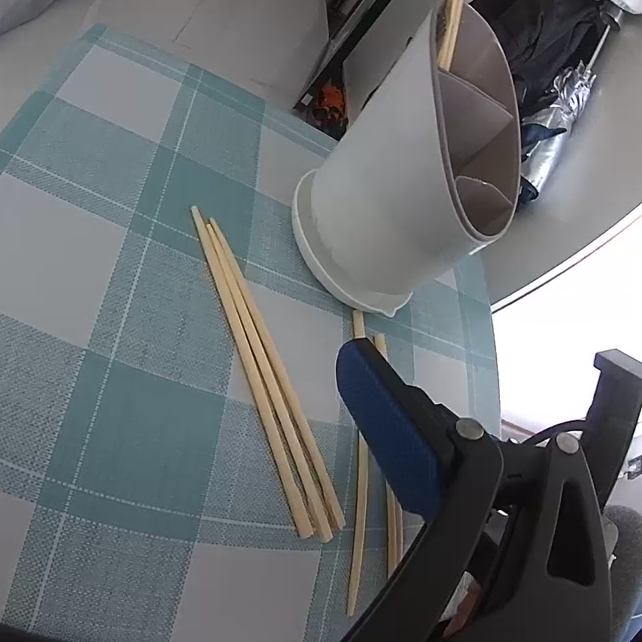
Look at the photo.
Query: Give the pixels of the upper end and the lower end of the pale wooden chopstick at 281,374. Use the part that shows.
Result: 211,218 and 343,528
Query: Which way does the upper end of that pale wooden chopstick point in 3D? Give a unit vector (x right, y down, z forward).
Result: (-0.44, -0.90, 0.06)
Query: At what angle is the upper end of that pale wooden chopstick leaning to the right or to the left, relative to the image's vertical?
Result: To the left by 23°
